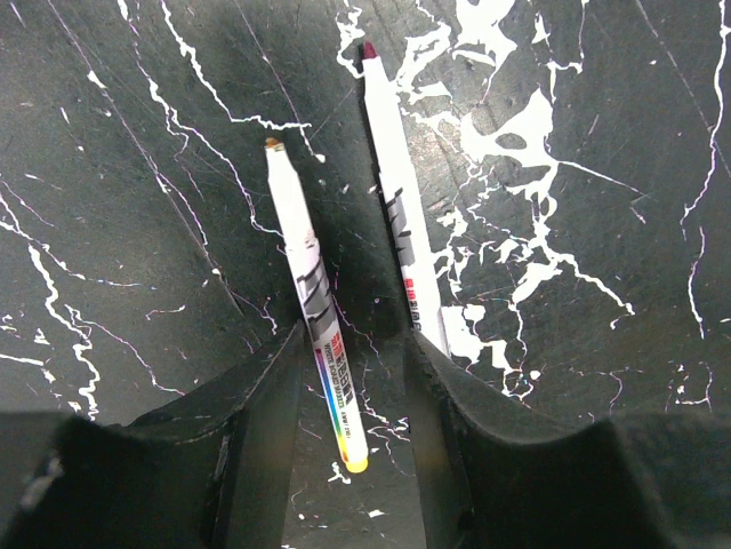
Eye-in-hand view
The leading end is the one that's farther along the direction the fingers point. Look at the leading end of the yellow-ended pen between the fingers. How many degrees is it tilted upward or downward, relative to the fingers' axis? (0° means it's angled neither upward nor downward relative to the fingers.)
Upward by 65°.

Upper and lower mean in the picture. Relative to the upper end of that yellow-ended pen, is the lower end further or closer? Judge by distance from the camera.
Further.

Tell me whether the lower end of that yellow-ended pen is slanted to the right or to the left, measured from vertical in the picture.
To the right.

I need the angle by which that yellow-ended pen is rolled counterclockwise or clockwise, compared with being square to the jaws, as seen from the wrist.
Counterclockwise by 12°.

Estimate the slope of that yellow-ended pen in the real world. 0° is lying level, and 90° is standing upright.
5°.

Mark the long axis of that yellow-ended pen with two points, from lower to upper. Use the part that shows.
(360, 472) and (274, 137)

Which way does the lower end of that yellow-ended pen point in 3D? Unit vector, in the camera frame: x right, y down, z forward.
[0.18, 0.89, 0.41]

